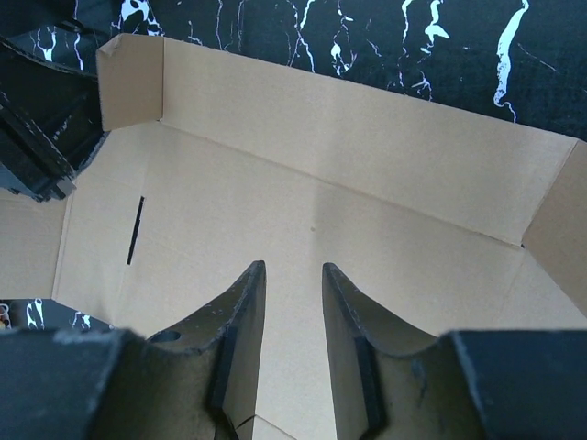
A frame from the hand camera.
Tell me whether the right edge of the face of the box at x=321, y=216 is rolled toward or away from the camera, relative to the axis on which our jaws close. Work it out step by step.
Normal (right, down, forward): [-0.38, 0.08, -0.92]
Line between the fingertips: [1.00, -0.01, -0.01]
Result: toward
